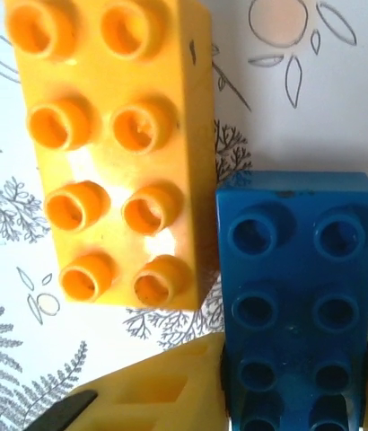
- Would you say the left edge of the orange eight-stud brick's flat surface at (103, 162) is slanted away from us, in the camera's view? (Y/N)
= Y
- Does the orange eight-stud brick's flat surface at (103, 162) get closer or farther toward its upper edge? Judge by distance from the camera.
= closer
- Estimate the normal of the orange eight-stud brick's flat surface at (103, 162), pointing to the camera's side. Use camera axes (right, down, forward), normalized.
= (-0.35, 0.31, -0.88)
